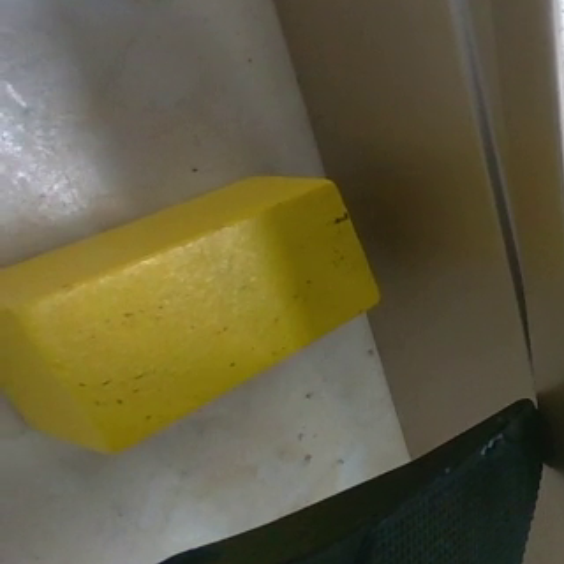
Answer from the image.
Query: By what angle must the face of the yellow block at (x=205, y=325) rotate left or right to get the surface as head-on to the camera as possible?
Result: Turn it 27° left.
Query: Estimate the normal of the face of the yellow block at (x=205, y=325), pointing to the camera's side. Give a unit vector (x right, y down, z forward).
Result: (0.51, 0.07, -0.86)
